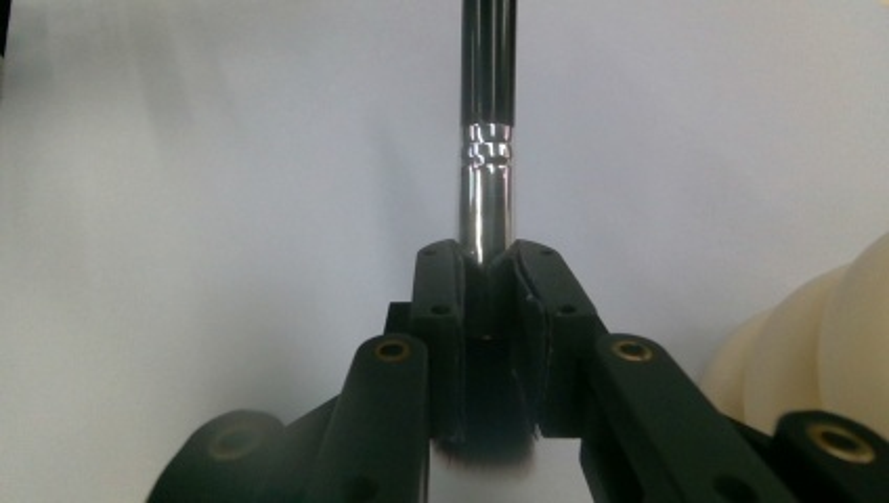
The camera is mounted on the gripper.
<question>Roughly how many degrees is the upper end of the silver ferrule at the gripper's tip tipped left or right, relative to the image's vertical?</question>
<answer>0 degrees</answer>
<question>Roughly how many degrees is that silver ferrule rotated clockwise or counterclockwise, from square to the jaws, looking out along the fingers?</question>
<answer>Counterclockwise by 1 degree</answer>
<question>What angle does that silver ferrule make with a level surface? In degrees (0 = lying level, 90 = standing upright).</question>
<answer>36 degrees</answer>
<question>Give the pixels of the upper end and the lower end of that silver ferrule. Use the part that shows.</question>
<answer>(486, 124) and (487, 265)</answer>
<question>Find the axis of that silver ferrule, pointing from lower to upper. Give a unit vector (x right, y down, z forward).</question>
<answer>x=-0.02, y=-0.99, z=-0.15</answer>
